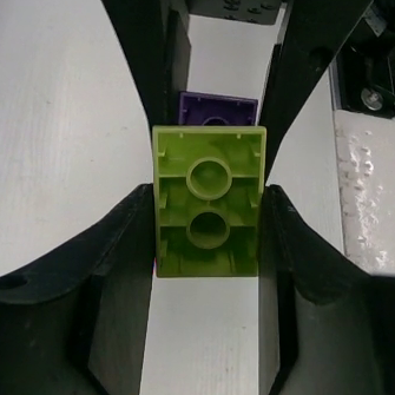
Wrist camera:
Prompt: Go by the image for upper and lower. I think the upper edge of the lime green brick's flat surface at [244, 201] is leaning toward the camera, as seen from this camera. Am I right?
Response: Yes

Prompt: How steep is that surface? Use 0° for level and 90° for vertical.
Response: 40 degrees

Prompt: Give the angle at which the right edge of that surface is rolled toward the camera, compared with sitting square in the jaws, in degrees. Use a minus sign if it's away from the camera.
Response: -2

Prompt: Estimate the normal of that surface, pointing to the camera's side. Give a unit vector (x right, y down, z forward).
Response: (-0.01, 0.36, -0.93)

